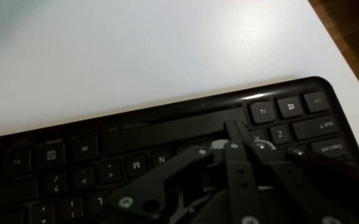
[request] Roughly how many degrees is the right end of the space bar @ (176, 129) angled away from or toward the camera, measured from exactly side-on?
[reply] 2 degrees away from the camera
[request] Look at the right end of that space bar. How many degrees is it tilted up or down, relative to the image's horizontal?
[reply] 13 degrees up
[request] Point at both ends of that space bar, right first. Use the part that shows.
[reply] (244, 114) and (104, 145)
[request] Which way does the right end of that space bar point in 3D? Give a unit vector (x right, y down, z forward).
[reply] (0.98, -0.21, 0.06)
